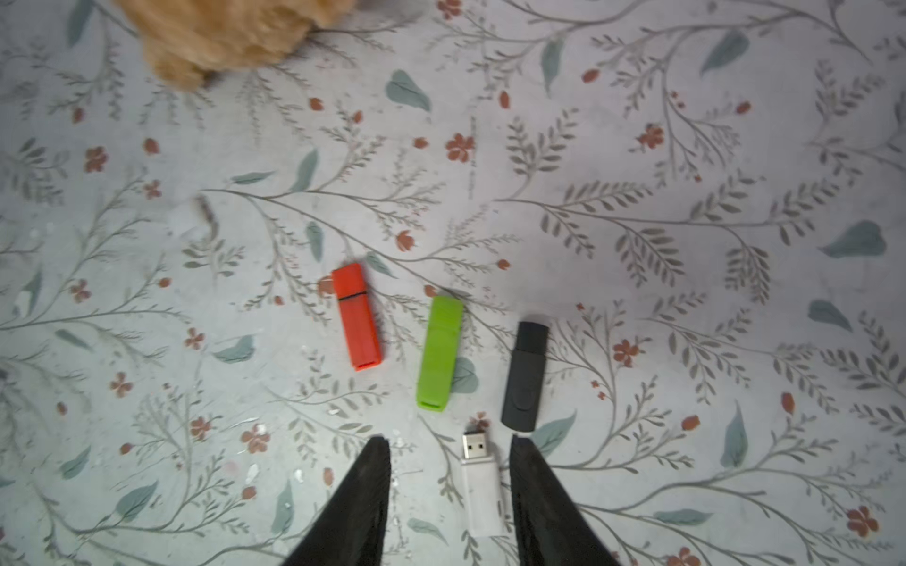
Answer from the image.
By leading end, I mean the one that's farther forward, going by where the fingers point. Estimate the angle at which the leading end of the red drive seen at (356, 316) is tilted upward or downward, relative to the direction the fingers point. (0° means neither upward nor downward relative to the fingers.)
Upward by 59°.
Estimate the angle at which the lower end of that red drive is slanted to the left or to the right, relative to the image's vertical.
To the right by 13°.
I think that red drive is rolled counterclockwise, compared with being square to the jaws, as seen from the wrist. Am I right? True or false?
True.
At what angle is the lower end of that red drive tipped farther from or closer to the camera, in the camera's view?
Closer to the camera by 2°.
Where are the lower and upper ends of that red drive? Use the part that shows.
(368, 368) and (344, 264)
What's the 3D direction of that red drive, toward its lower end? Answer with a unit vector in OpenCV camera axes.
[0.26, 0.96, -0.05]
